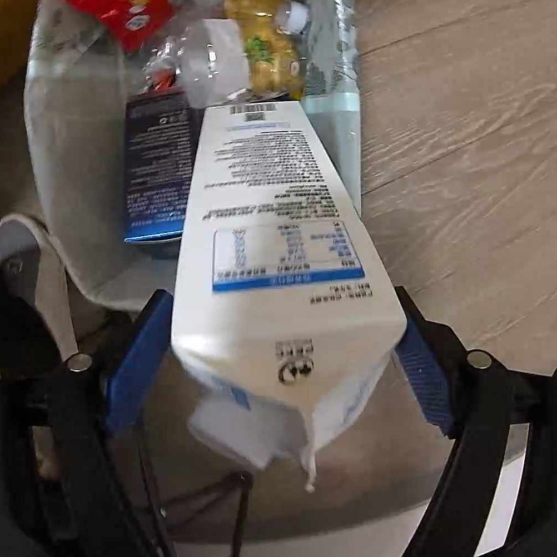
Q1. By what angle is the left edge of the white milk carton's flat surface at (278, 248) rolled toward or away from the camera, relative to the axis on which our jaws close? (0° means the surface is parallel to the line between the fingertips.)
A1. 1 degree away

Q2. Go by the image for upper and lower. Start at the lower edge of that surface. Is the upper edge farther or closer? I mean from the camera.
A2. Farther

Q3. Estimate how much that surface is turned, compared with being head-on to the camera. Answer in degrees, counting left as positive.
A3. 2

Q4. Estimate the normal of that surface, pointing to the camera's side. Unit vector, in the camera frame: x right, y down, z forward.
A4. (-0.03, -0.66, -0.75)

